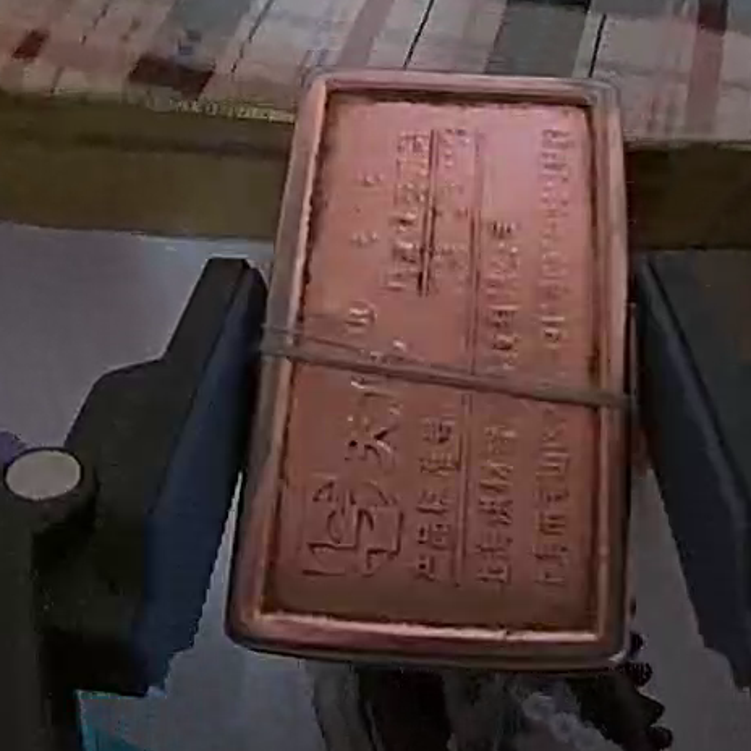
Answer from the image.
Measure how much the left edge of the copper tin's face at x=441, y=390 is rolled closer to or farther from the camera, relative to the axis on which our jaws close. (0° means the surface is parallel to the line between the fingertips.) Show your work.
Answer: Normal (right, down, forward): (-0.03, -0.33, -0.94)
Line between the fingertips: (1.00, 0.01, -0.06)
Result: Closer by 1°
